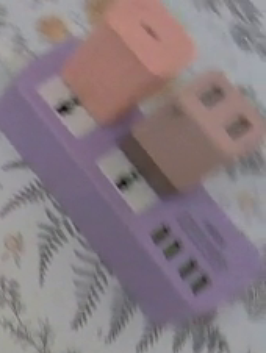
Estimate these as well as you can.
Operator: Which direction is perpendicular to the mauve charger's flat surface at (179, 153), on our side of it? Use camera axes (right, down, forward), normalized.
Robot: [-0.63, 0.44, -0.64]
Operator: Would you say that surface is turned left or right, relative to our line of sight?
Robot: left
